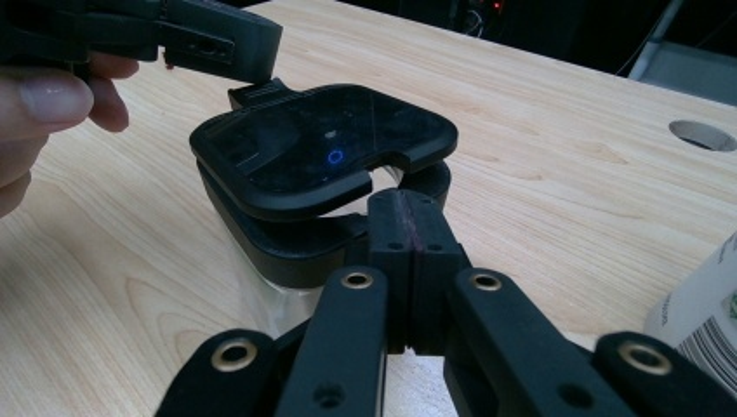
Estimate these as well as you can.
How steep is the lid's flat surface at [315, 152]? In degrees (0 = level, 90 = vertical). 2 degrees
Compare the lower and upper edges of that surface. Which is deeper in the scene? the upper edge
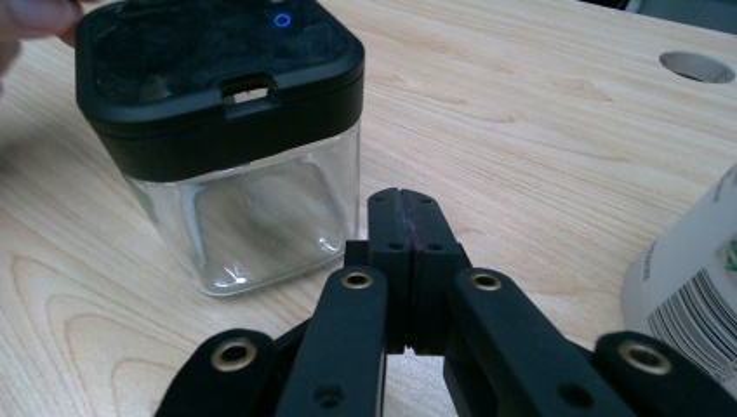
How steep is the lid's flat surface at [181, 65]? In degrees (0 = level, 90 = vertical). 3 degrees
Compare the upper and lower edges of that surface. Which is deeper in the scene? the upper edge
